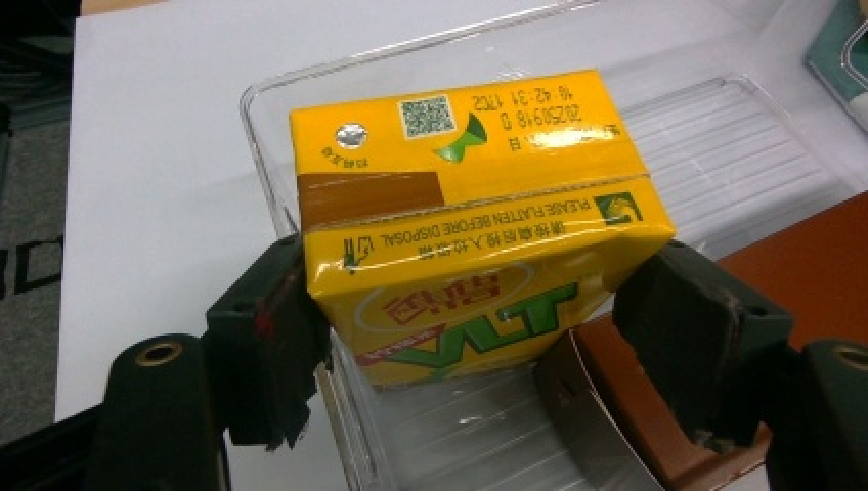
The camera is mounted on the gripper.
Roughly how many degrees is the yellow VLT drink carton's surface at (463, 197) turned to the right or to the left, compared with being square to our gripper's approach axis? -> 0 degrees.
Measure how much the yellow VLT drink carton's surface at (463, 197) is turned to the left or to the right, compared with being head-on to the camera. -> 4 degrees to the right.
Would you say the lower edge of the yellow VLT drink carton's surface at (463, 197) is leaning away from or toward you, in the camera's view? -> Toward me.
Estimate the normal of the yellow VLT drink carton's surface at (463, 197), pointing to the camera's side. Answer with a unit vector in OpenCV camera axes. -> (0.00, -0.35, -0.94)
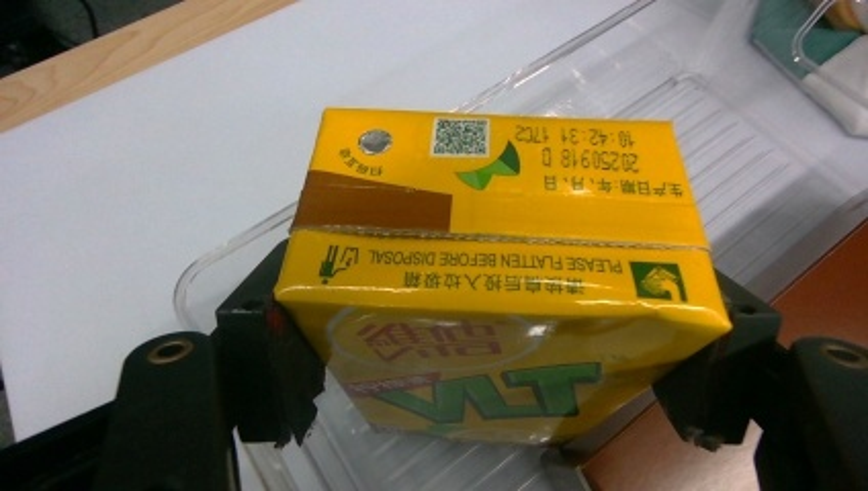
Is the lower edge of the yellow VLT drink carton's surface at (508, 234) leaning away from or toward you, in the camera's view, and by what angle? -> 29 degrees toward me.
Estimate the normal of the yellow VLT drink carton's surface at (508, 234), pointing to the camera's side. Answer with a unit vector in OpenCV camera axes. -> (-0.03, -0.46, -0.89)
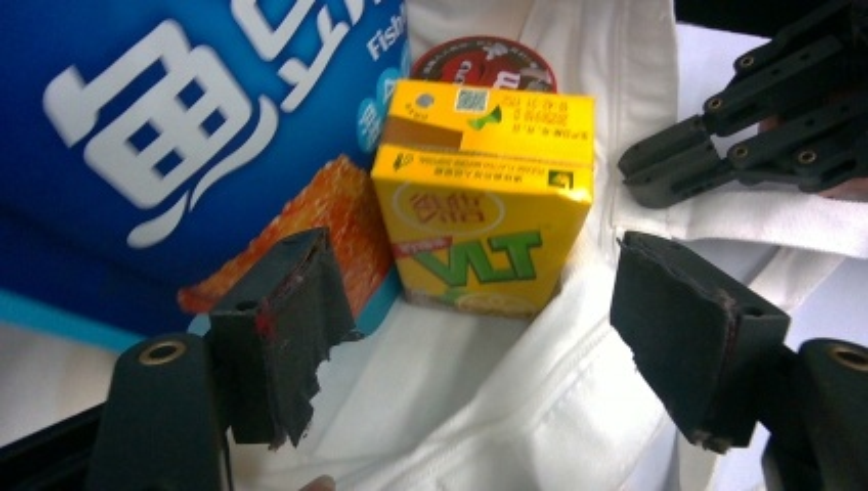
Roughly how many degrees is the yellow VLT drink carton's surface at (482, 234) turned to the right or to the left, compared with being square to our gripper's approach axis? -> 14 degrees to the left.
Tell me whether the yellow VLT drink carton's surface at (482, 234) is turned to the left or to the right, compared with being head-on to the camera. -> To the left.
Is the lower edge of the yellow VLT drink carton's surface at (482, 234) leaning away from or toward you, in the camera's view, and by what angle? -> 59 degrees away from me.
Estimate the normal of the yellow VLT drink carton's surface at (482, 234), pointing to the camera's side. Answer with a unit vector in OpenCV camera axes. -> (-0.17, 0.86, -0.48)
